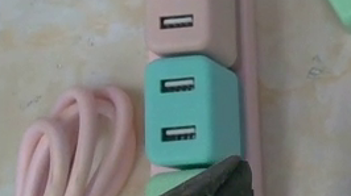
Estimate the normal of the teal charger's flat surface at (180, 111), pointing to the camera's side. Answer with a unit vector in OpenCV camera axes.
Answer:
x=-0.36, y=-0.15, z=-0.92
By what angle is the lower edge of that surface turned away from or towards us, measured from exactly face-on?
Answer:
8 deg towards
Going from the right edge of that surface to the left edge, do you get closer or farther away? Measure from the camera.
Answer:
Farther away
